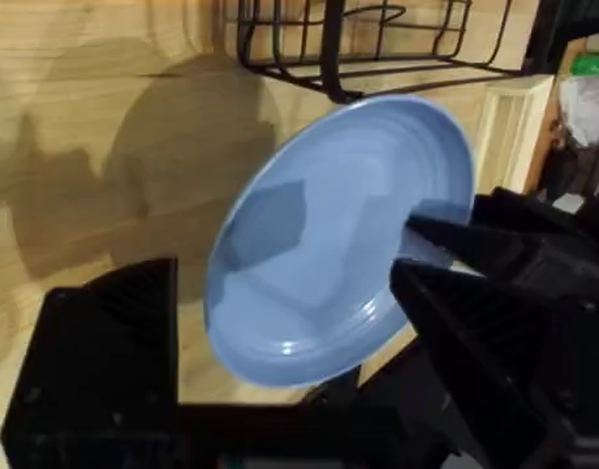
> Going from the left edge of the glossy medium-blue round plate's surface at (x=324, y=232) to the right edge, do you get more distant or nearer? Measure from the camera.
more distant
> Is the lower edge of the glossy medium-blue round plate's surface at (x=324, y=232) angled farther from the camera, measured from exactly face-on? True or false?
true
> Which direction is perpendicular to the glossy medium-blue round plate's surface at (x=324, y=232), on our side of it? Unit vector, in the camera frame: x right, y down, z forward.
[0.52, 0.47, -0.71]
